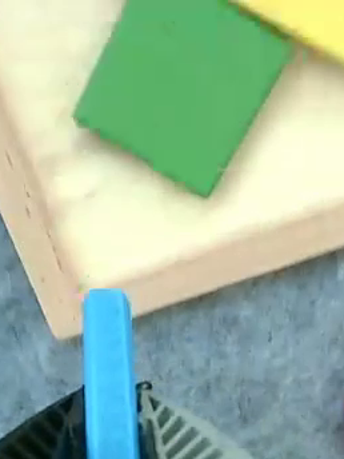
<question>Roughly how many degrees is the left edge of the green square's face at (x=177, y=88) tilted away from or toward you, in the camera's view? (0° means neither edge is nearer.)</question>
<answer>Toward by 1°.</answer>
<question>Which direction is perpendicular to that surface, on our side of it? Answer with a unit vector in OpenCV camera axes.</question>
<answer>[0.00, 0.22, -0.97]</answer>
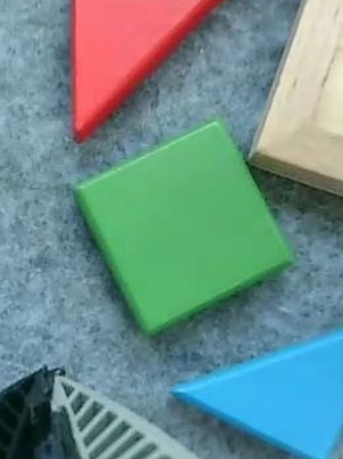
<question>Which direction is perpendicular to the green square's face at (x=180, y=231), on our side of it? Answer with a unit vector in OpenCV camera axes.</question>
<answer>[0.11, -0.18, -0.98]</answer>
